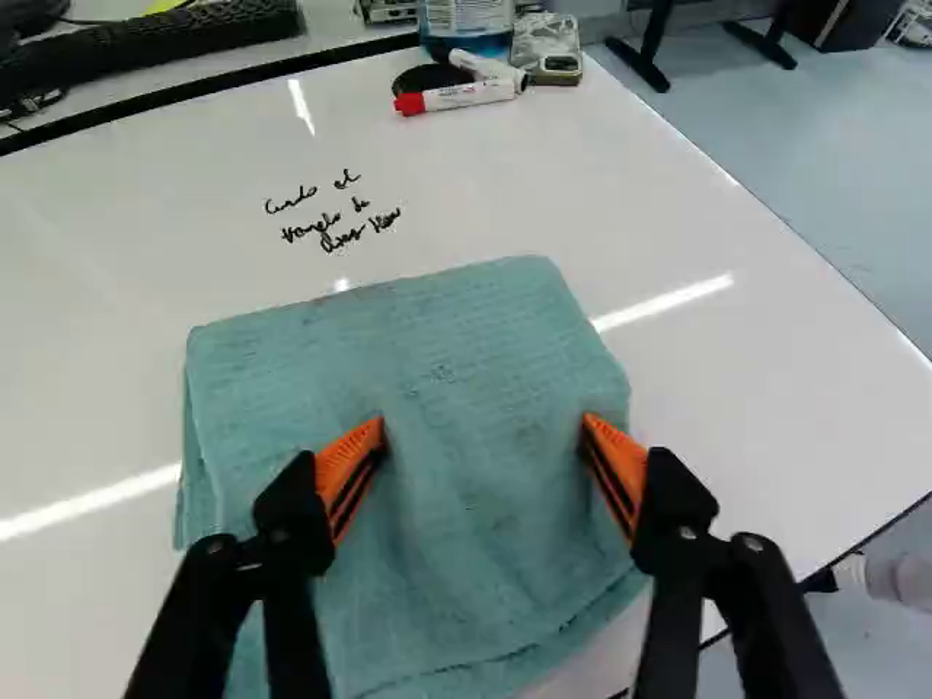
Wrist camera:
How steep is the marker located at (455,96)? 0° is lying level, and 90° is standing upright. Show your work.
Ends: right (515,86); left (395,107)
Axis, left to right (right, down, forward): [0.97, -0.23, 0.06]
Up: [-0.04, -0.49, -0.87]
Result: 1°
